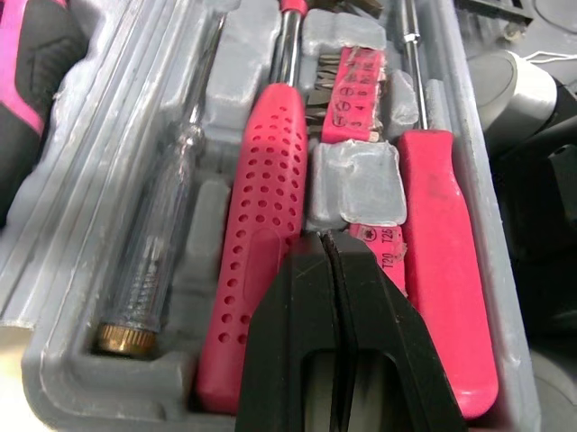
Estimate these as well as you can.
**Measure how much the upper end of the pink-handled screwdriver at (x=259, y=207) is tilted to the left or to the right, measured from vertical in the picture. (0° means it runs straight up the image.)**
right by 12 degrees

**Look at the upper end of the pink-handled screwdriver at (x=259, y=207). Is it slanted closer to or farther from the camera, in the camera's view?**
farther

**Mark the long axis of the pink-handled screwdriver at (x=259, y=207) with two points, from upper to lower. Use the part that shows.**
(x=306, y=1) and (x=216, y=412)

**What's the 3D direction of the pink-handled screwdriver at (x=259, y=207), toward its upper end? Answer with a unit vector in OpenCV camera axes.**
(0.15, -0.88, 0.46)

